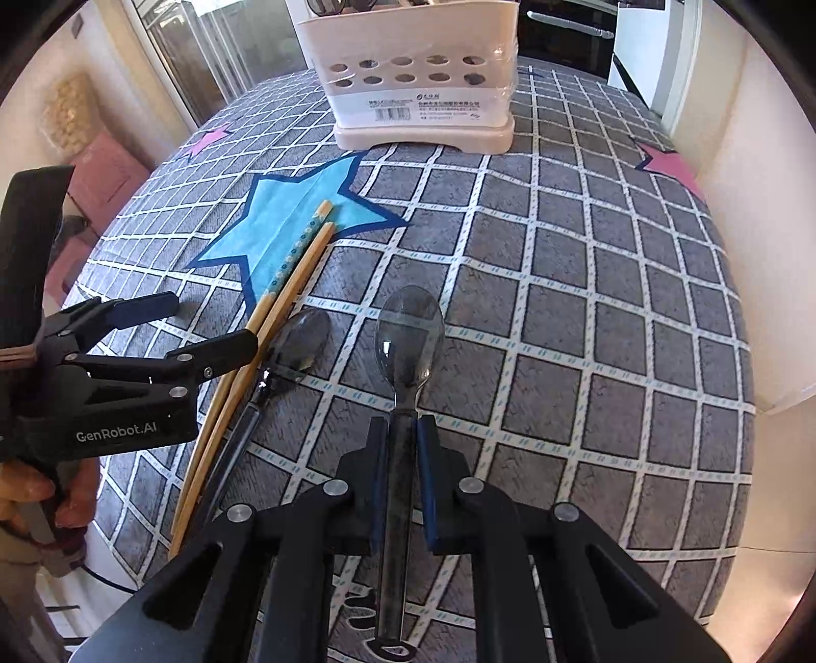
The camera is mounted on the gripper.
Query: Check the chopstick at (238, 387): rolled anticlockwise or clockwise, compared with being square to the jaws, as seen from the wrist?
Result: clockwise
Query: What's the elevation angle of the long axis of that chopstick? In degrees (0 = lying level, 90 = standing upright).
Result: 0 deg
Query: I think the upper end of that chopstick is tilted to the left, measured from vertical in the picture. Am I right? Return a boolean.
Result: false
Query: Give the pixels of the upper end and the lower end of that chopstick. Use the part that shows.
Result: (335, 225) and (171, 559)
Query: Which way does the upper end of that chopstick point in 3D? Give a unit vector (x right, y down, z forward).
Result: [0.38, -0.84, 0.38]
